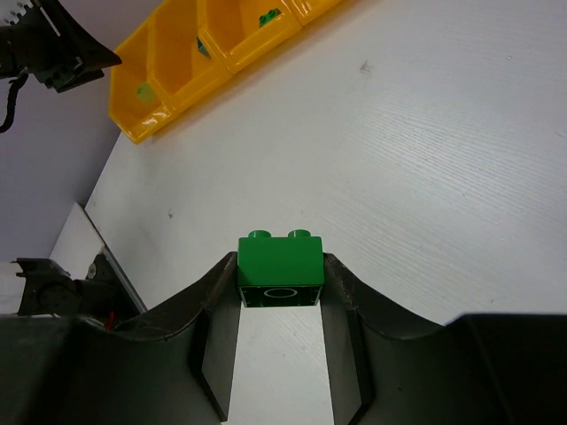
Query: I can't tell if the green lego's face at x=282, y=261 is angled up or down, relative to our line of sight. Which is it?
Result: Up.
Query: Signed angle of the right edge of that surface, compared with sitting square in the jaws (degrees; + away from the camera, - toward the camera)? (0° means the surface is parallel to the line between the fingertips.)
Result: 0
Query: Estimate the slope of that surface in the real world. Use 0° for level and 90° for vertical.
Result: 37 degrees.
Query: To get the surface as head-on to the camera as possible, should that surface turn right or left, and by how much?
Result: Turn it right by 1 degree.
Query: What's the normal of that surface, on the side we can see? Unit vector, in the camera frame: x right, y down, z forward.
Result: x=-0.01, y=-0.44, z=-0.90
